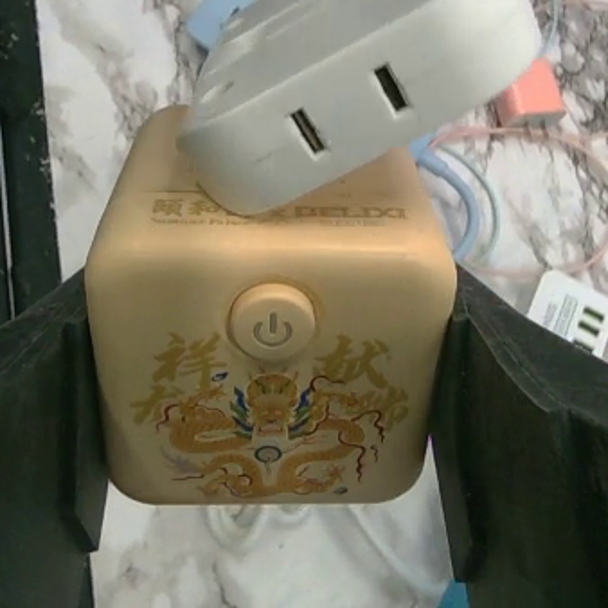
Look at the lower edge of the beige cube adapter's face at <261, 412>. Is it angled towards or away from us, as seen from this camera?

Away from us

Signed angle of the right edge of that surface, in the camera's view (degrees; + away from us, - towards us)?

0

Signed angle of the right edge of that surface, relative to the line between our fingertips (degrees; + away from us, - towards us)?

3

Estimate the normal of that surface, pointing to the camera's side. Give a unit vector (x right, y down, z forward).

[0.05, 0.58, -0.81]

